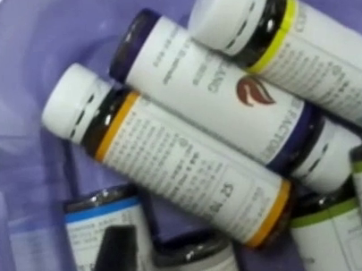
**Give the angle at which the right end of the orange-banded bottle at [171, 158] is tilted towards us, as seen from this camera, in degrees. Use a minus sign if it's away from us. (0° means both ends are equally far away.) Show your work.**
Ends: right [288, 223]; left [52, 91]
Axis, left to right (right, down, forward): x=0.87, y=0.49, z=-0.02
Result: 1

